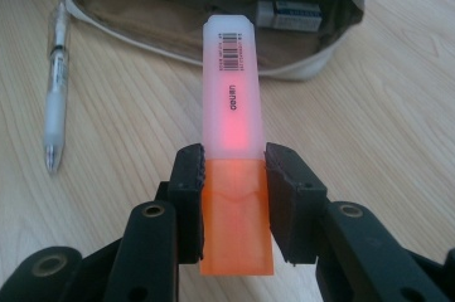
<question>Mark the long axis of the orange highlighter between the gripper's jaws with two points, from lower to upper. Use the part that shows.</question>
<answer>(241, 275) and (224, 14)</answer>
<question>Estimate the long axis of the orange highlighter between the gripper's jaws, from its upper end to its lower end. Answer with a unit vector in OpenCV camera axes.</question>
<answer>[0.05, 0.90, -0.43]</answer>
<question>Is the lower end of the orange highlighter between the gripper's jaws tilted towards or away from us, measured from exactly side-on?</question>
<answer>Towards.</answer>
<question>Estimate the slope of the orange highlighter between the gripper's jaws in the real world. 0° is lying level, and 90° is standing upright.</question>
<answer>1 degree.</answer>
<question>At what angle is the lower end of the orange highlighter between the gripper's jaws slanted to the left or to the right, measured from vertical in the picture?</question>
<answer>4 degrees right.</answer>
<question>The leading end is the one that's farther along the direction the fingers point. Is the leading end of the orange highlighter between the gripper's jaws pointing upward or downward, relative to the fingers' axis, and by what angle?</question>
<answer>47 degrees up.</answer>
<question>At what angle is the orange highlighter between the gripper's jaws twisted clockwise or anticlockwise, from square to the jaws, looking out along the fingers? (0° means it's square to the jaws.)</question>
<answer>2 degrees anticlockwise.</answer>
